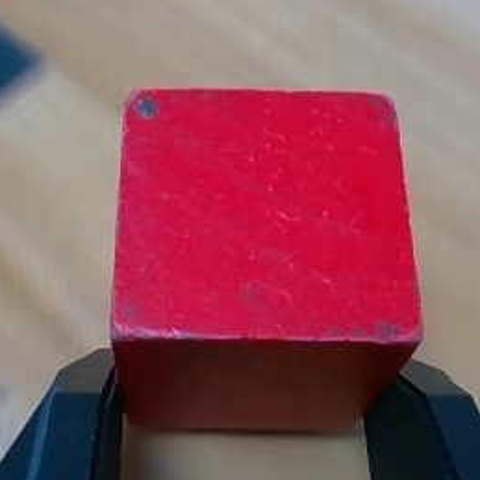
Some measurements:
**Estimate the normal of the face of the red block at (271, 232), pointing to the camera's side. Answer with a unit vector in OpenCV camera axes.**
x=0.08, y=-0.49, z=-0.87

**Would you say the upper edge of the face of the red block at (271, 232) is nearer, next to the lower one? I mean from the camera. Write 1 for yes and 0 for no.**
0

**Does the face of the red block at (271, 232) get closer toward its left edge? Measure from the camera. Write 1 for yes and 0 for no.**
1

